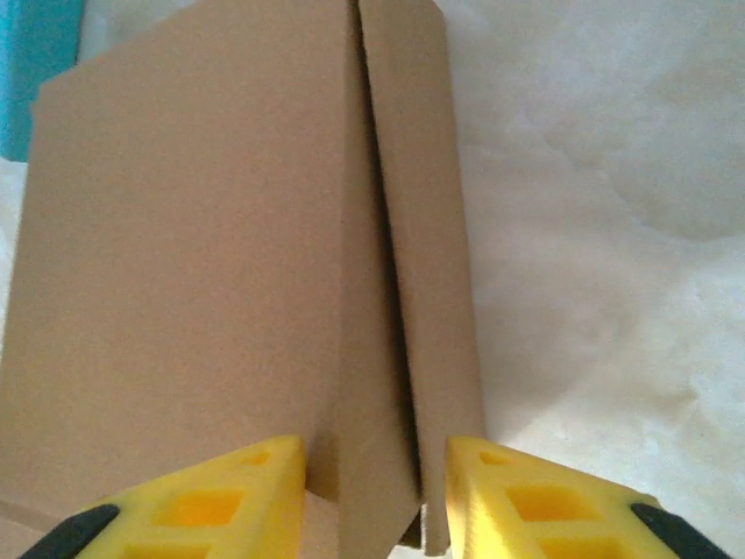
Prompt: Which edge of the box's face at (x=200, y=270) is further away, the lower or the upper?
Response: the upper edge

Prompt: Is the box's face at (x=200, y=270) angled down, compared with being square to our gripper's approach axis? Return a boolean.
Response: false

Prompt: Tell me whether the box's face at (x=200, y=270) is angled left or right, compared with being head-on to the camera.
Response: left

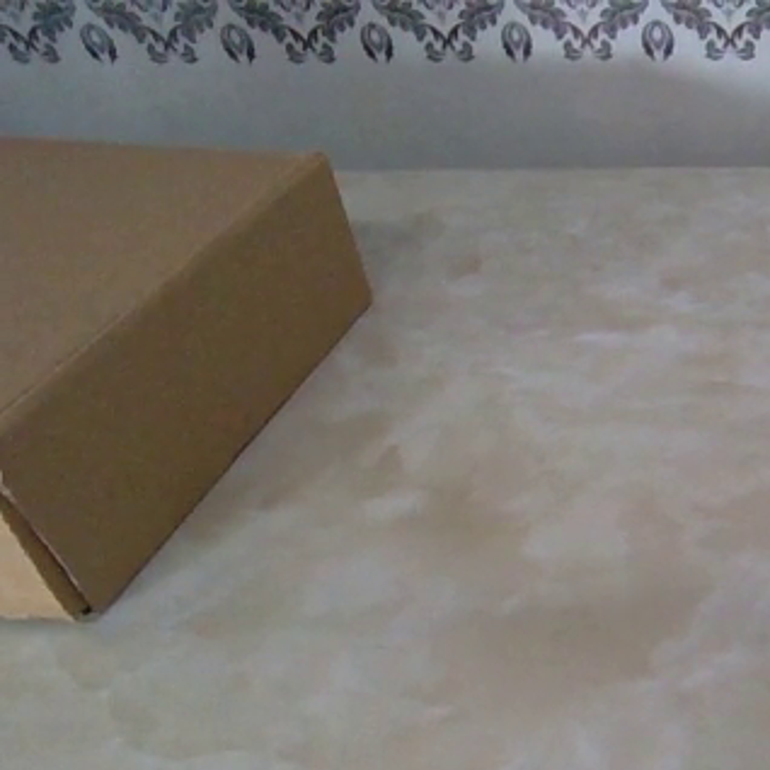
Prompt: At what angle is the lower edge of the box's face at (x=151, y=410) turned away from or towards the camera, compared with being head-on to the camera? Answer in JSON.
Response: {"direction": "none", "degrees": 0}

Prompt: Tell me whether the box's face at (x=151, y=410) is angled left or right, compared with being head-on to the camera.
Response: right

